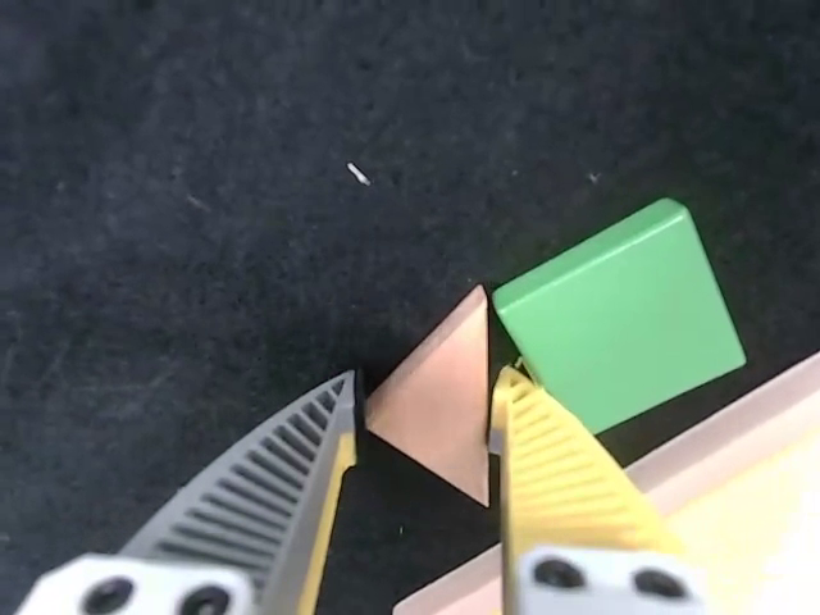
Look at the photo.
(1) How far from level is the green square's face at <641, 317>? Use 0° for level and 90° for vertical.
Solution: 2 degrees
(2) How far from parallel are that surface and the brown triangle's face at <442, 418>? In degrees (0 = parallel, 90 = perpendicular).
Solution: 3 degrees
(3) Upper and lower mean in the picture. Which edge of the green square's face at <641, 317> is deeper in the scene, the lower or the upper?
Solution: the lower edge
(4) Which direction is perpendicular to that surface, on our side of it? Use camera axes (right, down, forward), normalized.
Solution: [0.02, 0.41, -0.91]
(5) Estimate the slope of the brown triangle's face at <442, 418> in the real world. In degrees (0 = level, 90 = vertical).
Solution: 1 degree
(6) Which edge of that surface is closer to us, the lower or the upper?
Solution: the upper edge
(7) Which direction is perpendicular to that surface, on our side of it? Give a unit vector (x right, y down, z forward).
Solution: [0.06, 0.43, -0.90]
